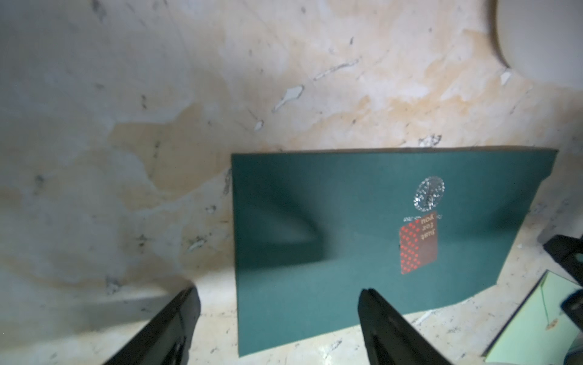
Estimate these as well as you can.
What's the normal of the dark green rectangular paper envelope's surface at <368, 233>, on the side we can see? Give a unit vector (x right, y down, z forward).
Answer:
[0.32, 0.31, -0.90]
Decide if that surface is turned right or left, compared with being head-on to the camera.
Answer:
right
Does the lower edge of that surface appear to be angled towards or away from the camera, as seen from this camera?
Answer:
away
